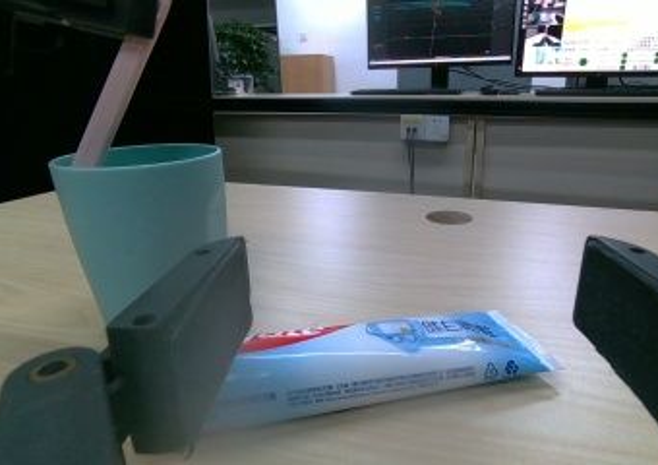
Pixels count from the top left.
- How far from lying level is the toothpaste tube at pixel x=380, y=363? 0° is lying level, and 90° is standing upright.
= 5 degrees.
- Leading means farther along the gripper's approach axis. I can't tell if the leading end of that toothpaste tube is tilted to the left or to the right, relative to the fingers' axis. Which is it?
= Right.
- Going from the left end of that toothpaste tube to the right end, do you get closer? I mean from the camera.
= No.
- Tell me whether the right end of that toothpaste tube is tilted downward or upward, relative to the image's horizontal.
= Up.
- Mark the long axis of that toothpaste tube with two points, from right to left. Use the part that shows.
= x=550, y=336 and x=204, y=389
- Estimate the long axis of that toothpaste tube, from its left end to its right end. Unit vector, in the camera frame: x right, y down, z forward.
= (0.97, -0.04, 0.22)
